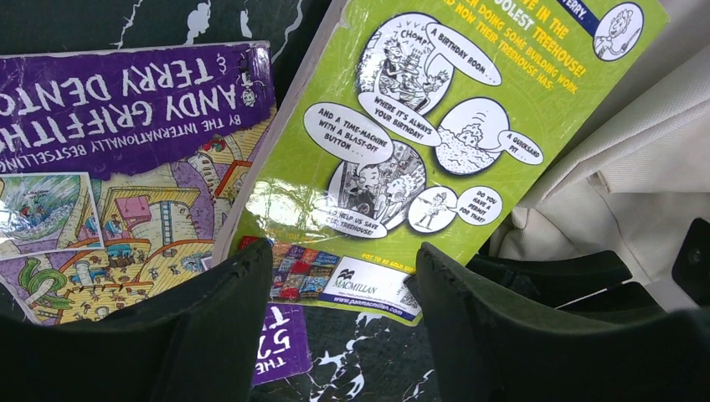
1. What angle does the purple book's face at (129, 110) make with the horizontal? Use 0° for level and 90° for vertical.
2 degrees
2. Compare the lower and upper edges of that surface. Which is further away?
the lower edge
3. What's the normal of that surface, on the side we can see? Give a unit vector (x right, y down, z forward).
[0.28, 0.44, -0.85]
